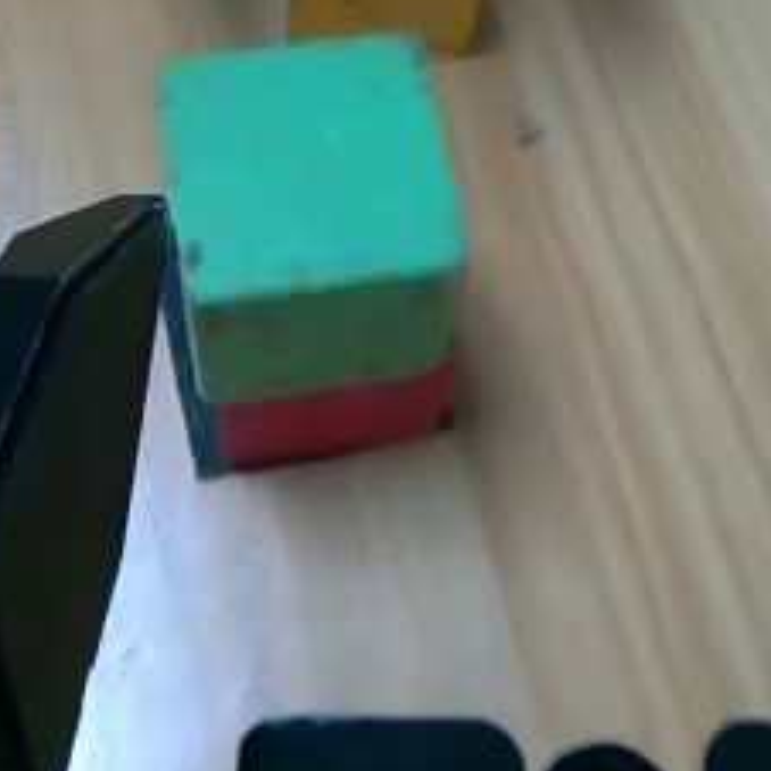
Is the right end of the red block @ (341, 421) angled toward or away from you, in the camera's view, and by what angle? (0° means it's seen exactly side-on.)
Away from me by 6°.

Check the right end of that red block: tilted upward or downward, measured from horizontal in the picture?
Upward.

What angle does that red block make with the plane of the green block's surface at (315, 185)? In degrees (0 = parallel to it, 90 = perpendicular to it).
1°.

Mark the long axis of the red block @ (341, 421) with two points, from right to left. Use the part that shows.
(459, 401) and (221, 441)

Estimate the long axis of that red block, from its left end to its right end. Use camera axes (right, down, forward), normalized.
x=0.98, y=-0.16, z=0.13

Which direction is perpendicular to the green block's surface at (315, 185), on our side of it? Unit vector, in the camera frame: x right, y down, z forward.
x=0.04, y=-0.35, z=-0.94

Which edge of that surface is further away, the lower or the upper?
The upper edge.

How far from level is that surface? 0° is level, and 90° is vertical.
1°.

